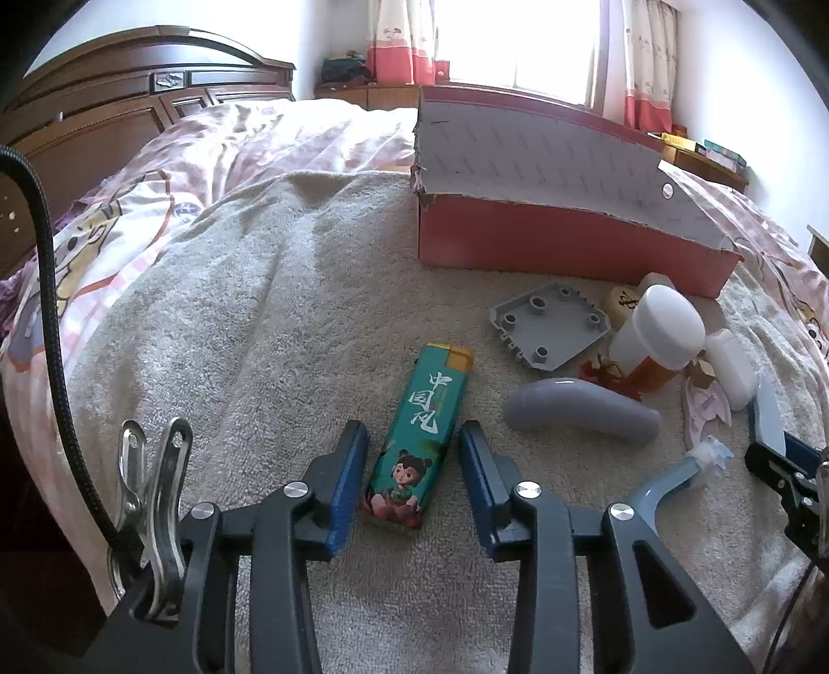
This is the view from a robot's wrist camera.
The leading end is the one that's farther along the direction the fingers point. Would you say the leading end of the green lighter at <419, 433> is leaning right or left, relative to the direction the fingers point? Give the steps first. Ends: upper <452, 343>; lower <385, 522>
Axis, lower to upper (right, down, forward): (0.33, -0.74, 0.59)
Fingers: (-0.01, -0.23, 0.97)
Result: right
